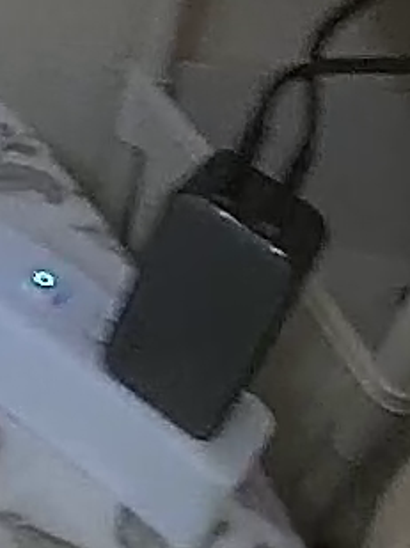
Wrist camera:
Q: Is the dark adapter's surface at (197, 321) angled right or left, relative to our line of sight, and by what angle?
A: left by 22 degrees
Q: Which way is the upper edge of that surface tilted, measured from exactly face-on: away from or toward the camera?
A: toward the camera
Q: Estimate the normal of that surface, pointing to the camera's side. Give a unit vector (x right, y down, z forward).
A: x=-0.32, y=0.41, z=-0.86
